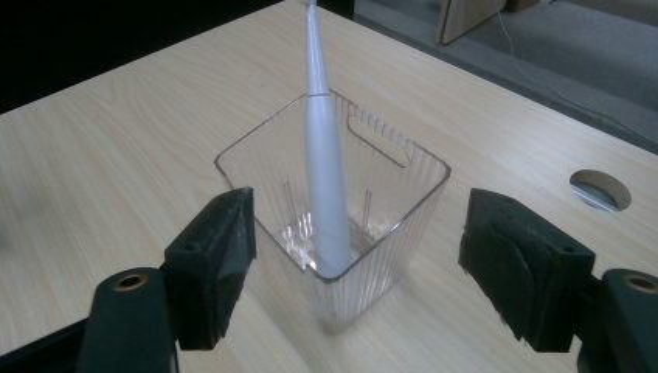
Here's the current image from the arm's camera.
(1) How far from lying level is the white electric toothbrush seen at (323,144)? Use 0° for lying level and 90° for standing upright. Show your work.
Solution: Ends: lower (334,276); upper (310,0)
Axis, upper to lower (right, down, forward): [0.08, 1.00, 0.05]
Up: [-0.04, -0.63, -0.78]
Result: 42 degrees
